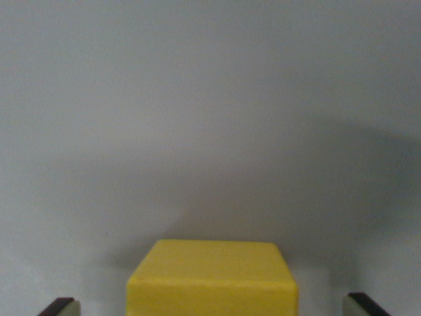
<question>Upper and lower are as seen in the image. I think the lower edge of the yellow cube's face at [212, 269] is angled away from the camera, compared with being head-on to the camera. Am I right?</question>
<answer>No</answer>
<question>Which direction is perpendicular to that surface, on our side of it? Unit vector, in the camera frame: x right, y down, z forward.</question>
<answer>(0.03, -1.00, -0.06)</answer>
